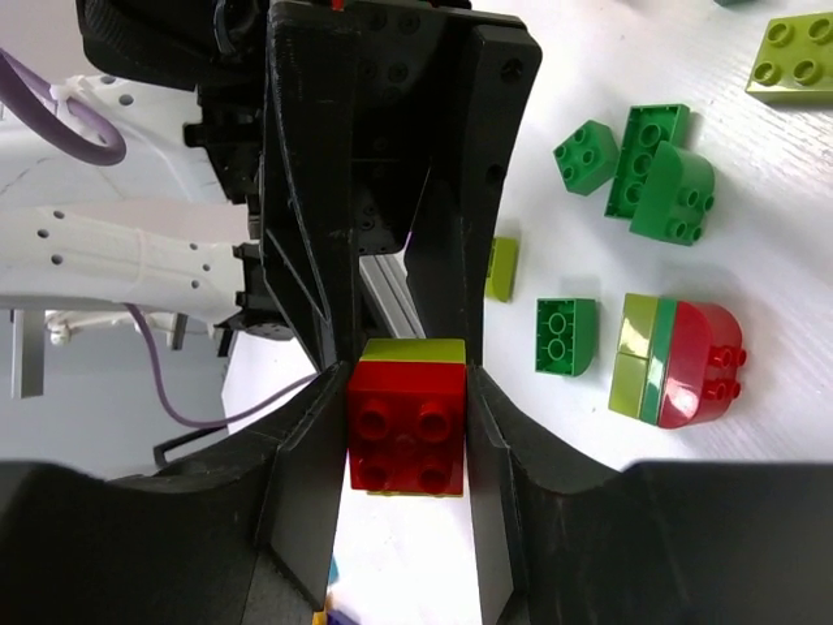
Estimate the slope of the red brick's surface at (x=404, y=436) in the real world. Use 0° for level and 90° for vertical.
52 degrees

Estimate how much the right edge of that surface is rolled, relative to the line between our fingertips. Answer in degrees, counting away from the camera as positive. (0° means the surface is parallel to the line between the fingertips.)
-4

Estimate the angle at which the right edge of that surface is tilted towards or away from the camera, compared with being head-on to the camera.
towards the camera by 7 degrees

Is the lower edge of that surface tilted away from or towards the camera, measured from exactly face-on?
away from the camera

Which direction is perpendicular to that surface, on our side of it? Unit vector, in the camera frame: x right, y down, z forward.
x=-0.09, y=0.18, z=-0.98

